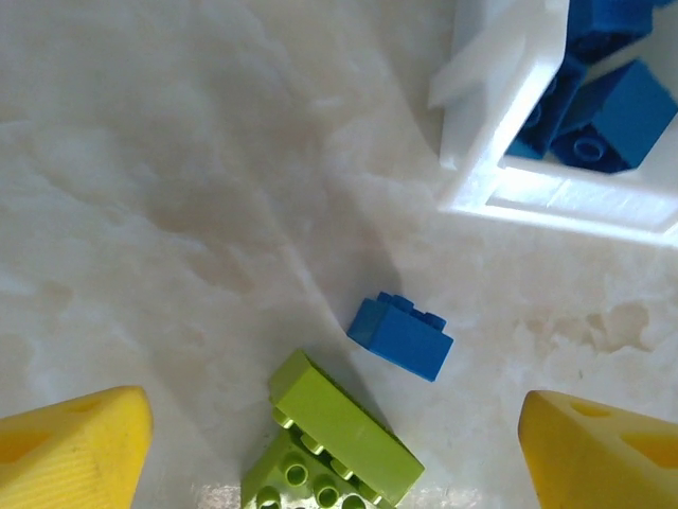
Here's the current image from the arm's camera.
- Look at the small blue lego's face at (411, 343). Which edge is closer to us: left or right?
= The left edge
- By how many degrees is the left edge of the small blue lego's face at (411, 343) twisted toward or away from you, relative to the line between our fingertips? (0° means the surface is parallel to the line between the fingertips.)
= Toward me by 10 degrees
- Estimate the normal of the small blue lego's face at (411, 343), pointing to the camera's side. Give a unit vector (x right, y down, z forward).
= (0.19, -0.03, -0.98)
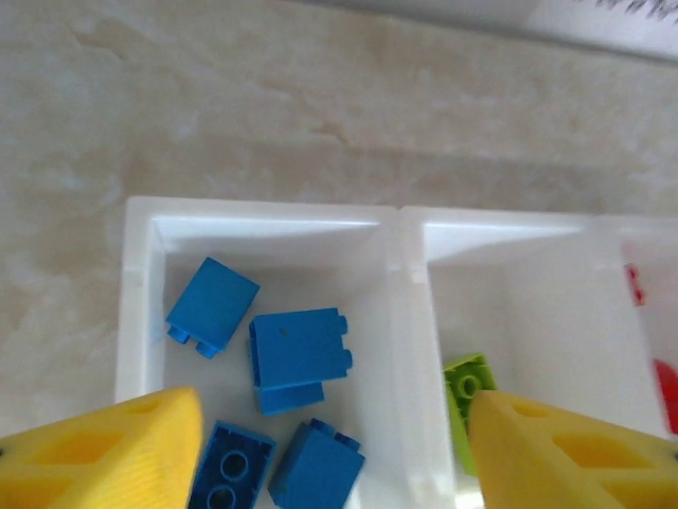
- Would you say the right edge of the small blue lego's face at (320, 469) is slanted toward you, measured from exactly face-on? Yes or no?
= No
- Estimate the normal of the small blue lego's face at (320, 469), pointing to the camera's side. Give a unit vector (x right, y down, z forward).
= (0.28, -0.28, -0.92)
